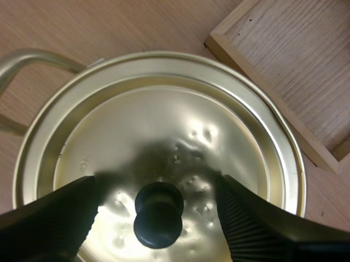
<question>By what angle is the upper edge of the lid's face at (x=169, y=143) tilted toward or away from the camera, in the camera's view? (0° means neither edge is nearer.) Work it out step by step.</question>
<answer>Normal (right, down, forward): [0.00, 0.06, -1.00]
Result: Toward the camera by 7°.</answer>
